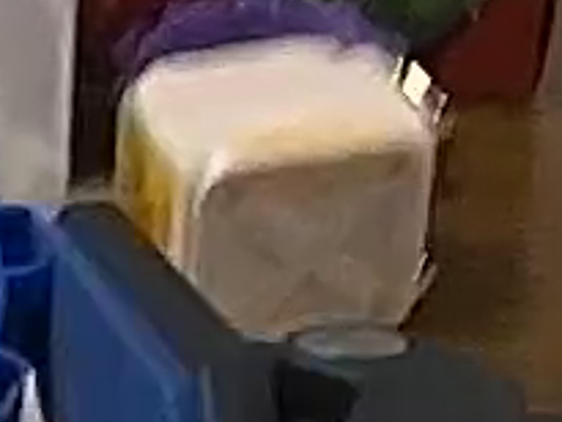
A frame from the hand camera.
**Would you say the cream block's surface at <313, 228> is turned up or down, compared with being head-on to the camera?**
Down

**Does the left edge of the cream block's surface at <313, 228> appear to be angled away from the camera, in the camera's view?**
No

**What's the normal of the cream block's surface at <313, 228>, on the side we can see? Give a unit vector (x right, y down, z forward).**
(0.38, 0.50, -0.78)

